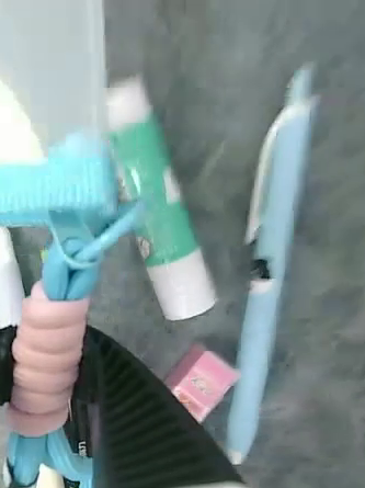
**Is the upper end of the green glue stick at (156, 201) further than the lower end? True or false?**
False.

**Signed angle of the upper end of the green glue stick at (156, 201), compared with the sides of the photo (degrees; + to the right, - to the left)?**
-16

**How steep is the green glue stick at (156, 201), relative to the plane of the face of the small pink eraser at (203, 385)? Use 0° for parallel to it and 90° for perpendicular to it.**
9 deg.

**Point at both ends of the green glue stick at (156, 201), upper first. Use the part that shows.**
(121, 80) and (189, 318)

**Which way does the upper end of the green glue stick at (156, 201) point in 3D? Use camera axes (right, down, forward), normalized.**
[-0.26, -0.93, -0.25]

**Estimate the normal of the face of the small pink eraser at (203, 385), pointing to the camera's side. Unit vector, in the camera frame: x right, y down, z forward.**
[0.18, 0.05, -0.98]

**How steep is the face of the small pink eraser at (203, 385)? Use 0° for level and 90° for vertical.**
6 deg.

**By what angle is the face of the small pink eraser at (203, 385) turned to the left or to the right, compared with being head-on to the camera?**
Right by 13 deg.

